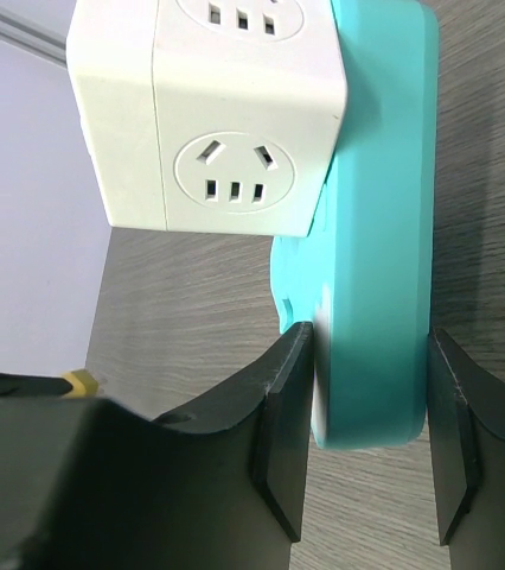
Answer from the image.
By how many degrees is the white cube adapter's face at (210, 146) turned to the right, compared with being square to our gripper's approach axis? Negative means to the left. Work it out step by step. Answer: Normal (right, down, forward): (0.06, 0.80, -0.60)
Fingers: (0.18, -0.77, 0.62)
Result: 13
